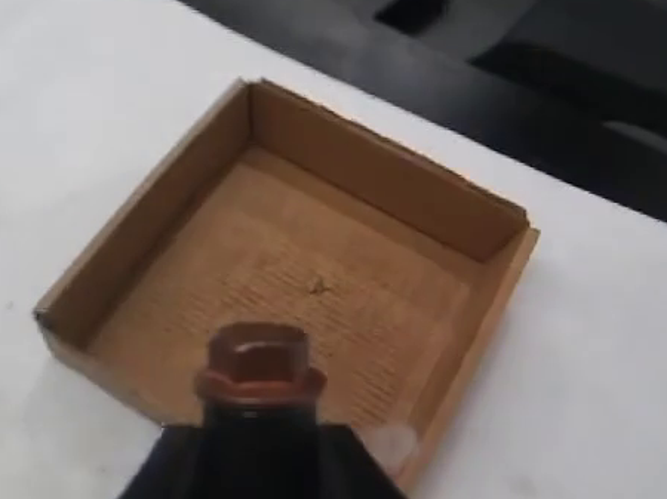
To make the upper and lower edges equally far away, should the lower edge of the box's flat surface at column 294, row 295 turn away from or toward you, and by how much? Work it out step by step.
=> Normal (right, down, forward): [0.17, -0.53, -0.83]
Result: turn it 28° away from me
